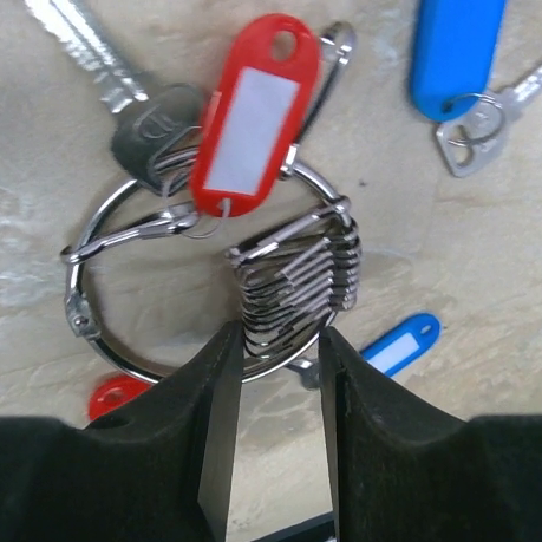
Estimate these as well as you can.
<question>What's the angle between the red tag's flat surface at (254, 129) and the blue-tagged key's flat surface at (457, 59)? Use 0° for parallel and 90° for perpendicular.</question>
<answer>8 deg</answer>
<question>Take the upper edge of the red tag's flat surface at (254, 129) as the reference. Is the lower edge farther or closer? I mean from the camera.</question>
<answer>Farther</answer>
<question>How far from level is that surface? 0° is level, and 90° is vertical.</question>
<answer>5 deg</answer>
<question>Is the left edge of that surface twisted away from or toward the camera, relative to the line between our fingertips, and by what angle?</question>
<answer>Toward by 19 deg</answer>
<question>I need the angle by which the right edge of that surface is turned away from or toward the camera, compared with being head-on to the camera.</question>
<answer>Away by 17 deg</answer>
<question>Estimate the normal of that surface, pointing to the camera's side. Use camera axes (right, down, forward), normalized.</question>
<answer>[0.30, 0.60, -0.74]</answer>
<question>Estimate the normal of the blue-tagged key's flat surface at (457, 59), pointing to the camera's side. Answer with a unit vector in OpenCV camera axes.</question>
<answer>[0.21, 0.54, -0.82]</answer>
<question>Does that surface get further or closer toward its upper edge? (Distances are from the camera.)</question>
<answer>Closer</answer>
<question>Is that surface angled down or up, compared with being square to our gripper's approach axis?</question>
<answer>Up</answer>
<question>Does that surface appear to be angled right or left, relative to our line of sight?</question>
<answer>Right</answer>
